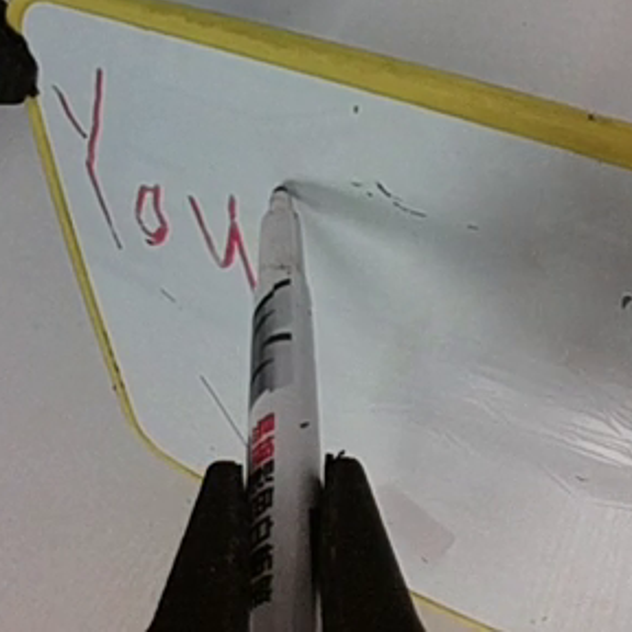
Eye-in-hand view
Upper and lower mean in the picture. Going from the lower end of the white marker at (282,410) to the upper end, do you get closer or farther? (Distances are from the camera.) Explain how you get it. Ends: upper (282,189); lower (282,631)
Axis, lower to upper (right, down, forward): x=-0.04, y=-0.64, z=0.76
Result: Farther.
